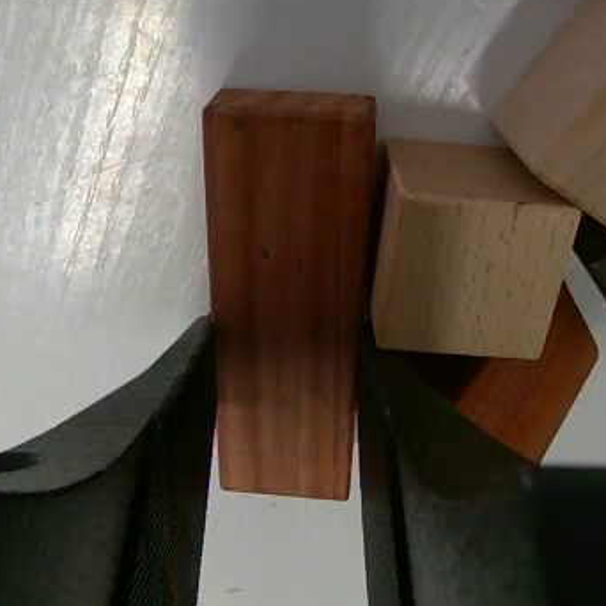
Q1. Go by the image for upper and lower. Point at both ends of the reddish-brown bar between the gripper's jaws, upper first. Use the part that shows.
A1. column 301, row 91 and column 277, row 497

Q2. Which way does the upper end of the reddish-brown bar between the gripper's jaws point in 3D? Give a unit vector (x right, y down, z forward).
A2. (0.06, -0.84, -0.53)

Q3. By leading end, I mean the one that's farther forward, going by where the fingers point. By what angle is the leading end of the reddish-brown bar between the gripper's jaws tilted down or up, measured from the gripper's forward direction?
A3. Up by 67°

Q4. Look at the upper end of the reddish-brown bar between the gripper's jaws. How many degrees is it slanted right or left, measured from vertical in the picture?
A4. Right by 3°

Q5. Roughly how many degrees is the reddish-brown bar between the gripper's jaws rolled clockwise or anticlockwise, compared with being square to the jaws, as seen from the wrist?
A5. Clockwise by 4°

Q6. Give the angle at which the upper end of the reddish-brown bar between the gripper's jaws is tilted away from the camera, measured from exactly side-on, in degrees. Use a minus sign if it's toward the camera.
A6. -34

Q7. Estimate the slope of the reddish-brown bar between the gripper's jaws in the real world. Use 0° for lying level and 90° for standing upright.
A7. 0°

